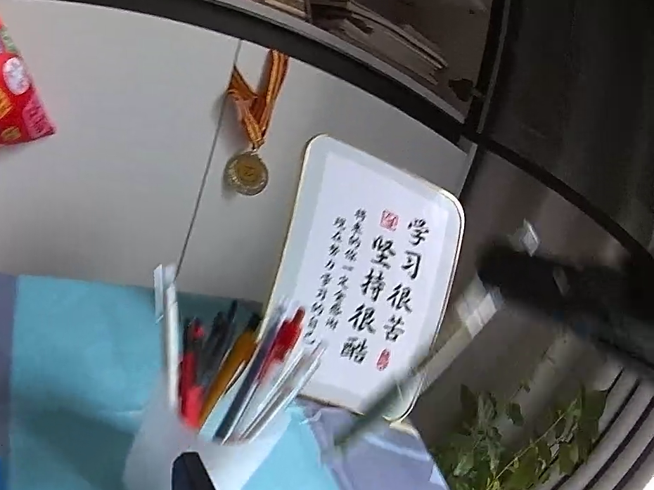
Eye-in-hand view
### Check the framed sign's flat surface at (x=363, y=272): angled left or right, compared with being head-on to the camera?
right

